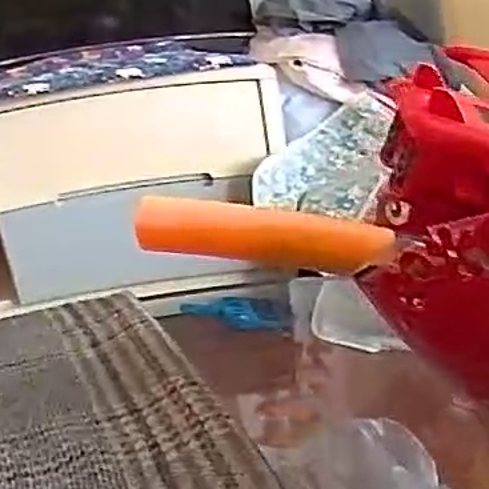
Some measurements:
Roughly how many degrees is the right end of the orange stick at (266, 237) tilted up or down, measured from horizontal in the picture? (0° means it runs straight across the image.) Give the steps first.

Ends: right (398, 260); left (132, 224)
Result: 8 deg down

